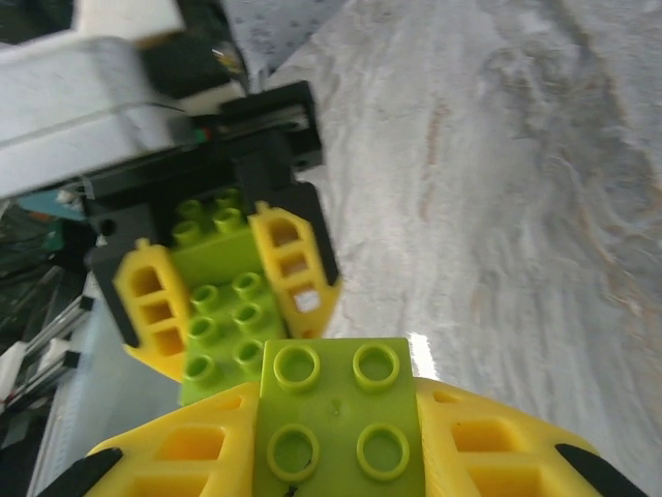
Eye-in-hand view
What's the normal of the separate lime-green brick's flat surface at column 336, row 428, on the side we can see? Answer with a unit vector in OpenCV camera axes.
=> x=-0.05, y=-0.61, z=-0.79
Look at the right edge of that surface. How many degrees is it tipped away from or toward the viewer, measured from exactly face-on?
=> Toward by 2°.
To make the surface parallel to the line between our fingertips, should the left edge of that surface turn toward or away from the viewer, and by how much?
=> Turn it toward the viewer by 2°.
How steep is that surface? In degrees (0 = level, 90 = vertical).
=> 38°.
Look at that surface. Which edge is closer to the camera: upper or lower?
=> Lower.
